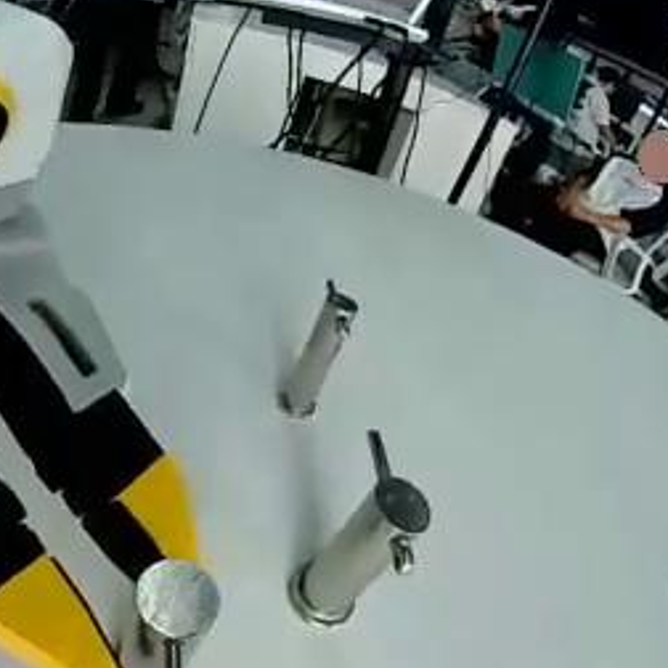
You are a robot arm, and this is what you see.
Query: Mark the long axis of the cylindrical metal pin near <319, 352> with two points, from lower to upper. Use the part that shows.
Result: <288, 414> and <349, 290>
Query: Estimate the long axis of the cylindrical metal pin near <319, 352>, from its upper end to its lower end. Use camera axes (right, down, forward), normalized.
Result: (-0.38, 0.75, 0.54)
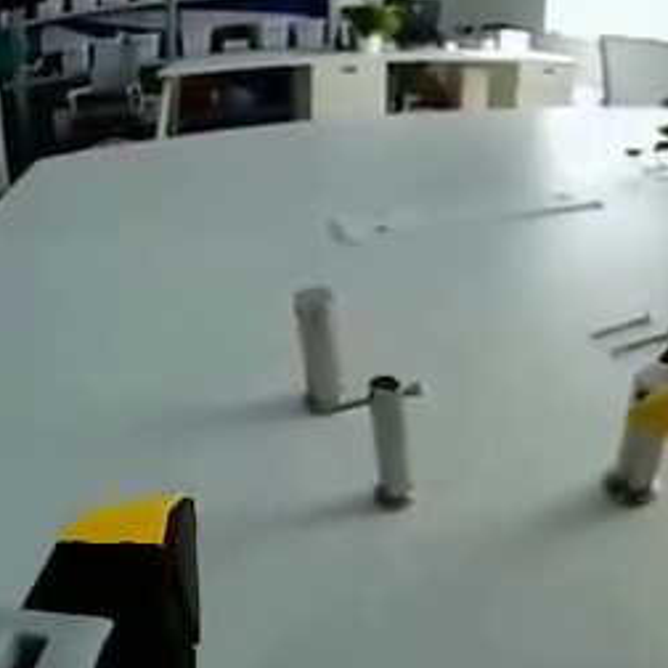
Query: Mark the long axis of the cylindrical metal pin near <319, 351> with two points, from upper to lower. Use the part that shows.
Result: <313, 287> and <326, 414>
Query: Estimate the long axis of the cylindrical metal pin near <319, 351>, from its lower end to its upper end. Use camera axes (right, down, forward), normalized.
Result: (-0.07, -0.86, -0.51)
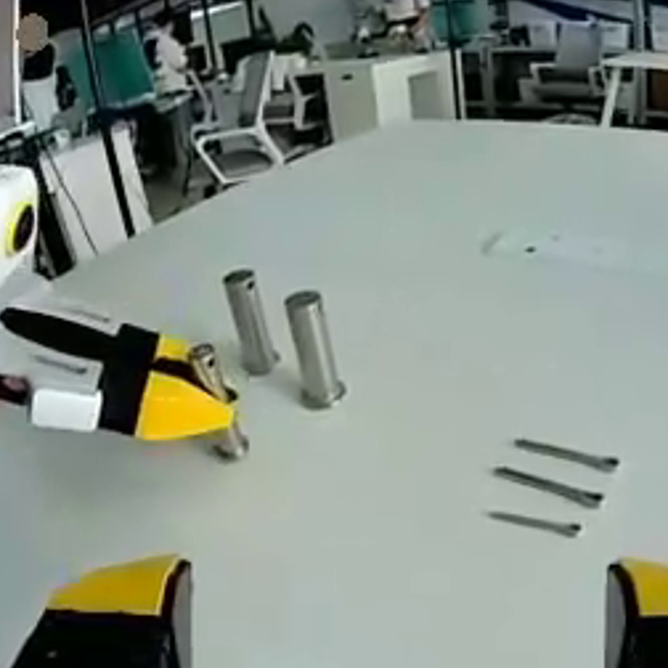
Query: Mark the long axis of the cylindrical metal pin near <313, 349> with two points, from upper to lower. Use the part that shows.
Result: <300, 291> and <326, 407>
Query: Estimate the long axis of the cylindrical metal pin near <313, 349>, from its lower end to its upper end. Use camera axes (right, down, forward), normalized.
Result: (-0.17, -0.87, -0.47)
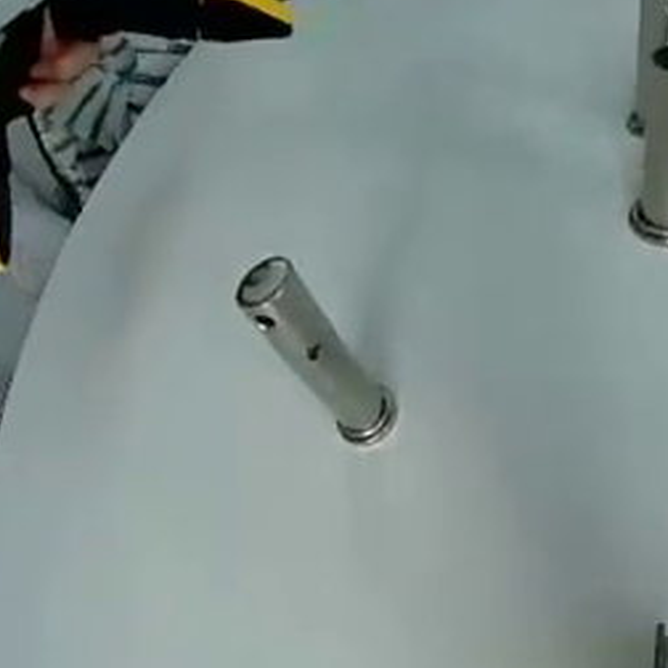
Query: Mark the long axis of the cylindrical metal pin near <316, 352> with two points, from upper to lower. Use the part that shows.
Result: <253, 267> and <383, 436>
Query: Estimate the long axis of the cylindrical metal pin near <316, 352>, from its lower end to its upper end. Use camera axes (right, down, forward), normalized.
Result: (-0.40, -0.55, -0.74)
